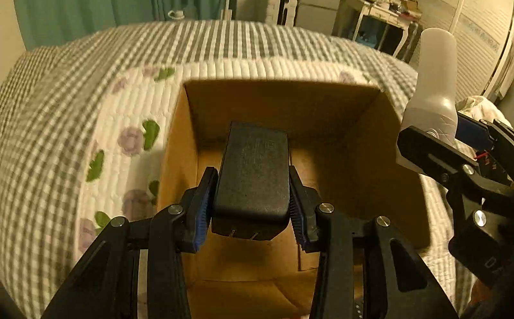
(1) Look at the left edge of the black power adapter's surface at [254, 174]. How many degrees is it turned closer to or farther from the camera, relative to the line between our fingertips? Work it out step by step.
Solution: Normal (right, down, forward): x=0.17, y=-0.57, z=-0.81
Line between the fingertips: x=1.00, y=0.00, z=0.05
Result: closer by 8°
